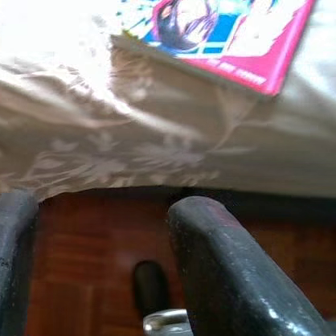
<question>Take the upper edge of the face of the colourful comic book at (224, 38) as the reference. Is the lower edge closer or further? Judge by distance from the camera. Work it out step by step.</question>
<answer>Normal (right, down, forward): (0.23, -0.21, -0.95)
Result: Closer.</answer>
